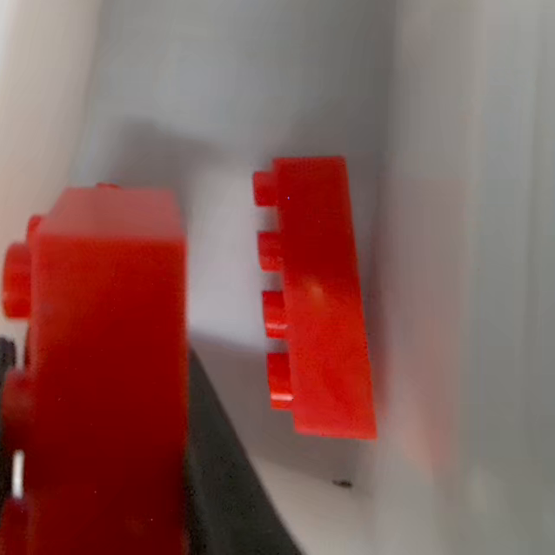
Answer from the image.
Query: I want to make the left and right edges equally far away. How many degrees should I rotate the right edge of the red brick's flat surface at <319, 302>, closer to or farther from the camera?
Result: turn it closer to the camera by 4 degrees
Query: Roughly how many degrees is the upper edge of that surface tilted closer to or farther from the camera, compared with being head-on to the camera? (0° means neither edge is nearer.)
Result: closer to the camera by 8 degrees
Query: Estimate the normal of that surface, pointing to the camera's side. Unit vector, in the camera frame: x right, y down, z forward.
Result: (0.01, 0.11, -0.99)
